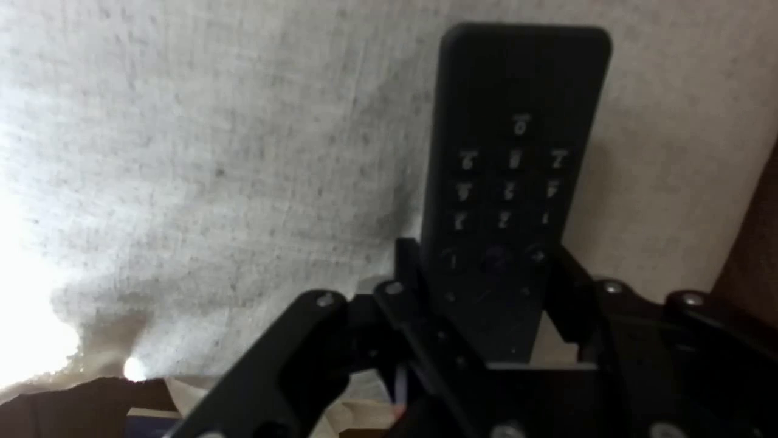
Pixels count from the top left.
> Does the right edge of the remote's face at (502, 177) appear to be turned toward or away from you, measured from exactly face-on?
Away.
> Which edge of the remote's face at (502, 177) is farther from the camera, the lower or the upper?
Lower.
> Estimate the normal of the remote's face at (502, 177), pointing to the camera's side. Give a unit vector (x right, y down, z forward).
(0.08, 0.44, -0.89)
